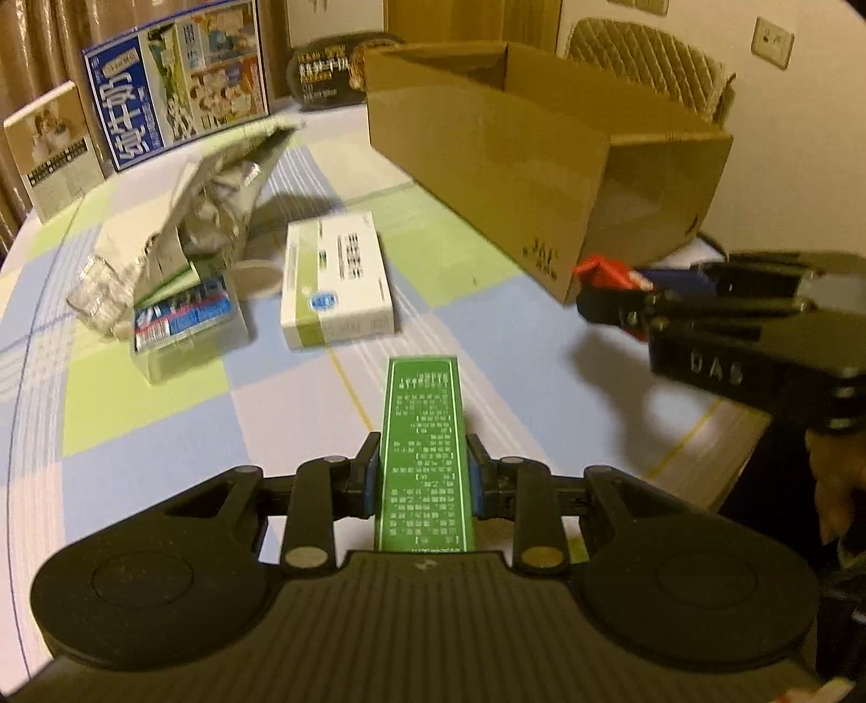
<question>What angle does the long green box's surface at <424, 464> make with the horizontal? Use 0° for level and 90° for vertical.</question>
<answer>8°.</answer>
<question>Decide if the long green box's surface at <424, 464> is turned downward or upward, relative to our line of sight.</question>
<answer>Up.</answer>
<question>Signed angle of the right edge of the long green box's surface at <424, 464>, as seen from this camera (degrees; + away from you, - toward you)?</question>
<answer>-3</answer>
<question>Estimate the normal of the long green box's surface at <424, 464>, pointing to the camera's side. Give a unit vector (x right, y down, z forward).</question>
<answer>x=-0.03, y=-0.71, z=-0.70</answer>
